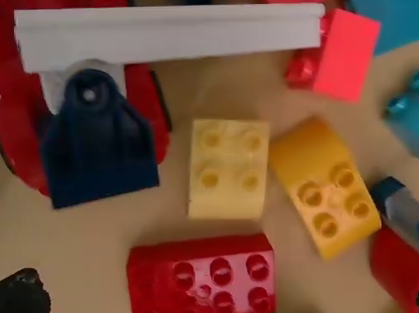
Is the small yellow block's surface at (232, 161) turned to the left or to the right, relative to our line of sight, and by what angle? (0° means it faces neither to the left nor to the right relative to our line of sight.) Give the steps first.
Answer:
Normal (right, down, forward): x=0.07, y=0.16, z=-0.99
Result: right by 7°
